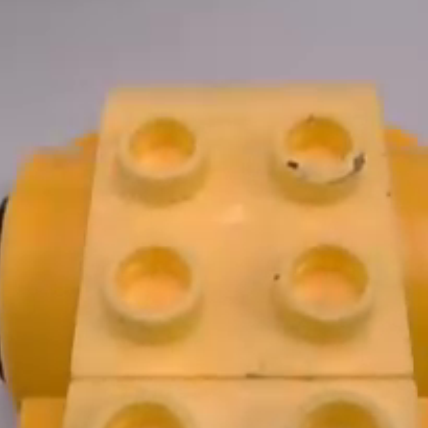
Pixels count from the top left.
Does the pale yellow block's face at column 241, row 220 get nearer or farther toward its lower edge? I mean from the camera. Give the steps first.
Normal (right, down, forward): [-0.04, -0.57, -0.82]
Result: Nearer.
